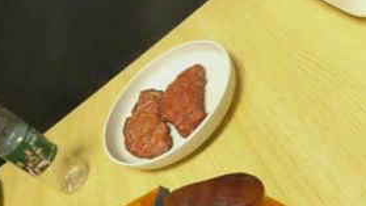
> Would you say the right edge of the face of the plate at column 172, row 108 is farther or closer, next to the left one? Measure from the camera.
Closer
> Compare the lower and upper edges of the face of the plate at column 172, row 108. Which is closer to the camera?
Lower
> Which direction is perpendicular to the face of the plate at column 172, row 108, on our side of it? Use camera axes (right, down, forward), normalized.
[-0.64, -0.53, -0.56]
